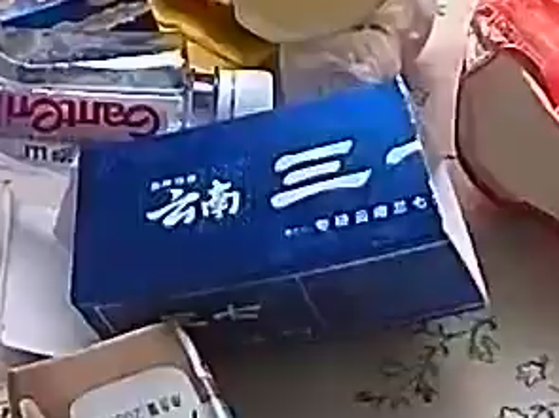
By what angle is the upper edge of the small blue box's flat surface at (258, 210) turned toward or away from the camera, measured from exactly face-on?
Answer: 28° away
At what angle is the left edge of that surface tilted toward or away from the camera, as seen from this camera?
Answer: 21° away
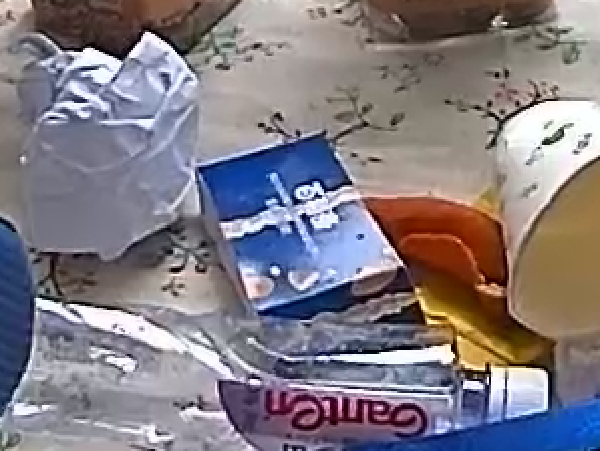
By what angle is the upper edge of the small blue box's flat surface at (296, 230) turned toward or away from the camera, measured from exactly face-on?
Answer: 50° away
